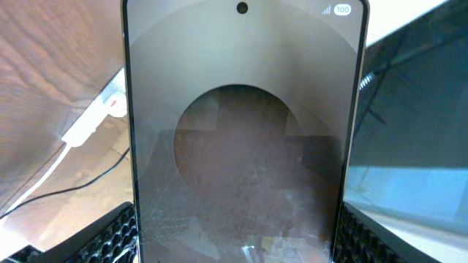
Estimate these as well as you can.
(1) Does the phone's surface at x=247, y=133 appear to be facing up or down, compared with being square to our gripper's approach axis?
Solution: Up
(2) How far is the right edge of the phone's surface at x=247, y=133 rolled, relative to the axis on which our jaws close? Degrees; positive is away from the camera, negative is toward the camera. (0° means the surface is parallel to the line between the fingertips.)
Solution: 0
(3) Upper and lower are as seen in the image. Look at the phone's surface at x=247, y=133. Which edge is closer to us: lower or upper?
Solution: Upper
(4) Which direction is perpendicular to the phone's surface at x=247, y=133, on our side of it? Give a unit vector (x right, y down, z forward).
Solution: x=-0.01, y=0.23, z=-0.97
